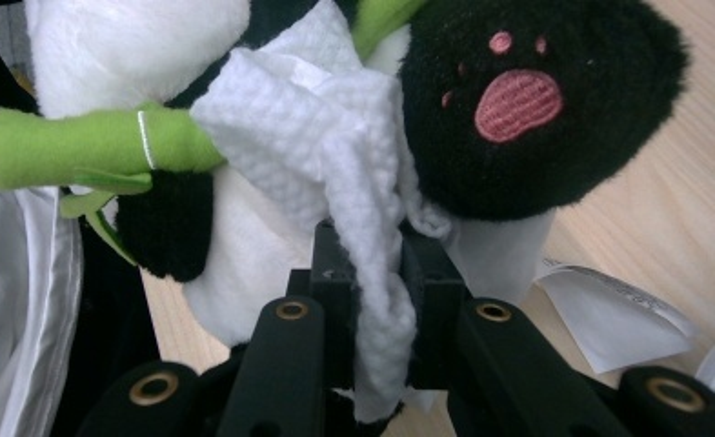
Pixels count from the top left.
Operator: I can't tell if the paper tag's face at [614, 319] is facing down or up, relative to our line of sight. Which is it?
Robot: Up.
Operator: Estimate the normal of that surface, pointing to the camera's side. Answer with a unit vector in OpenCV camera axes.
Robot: (-0.04, -0.41, -0.91)
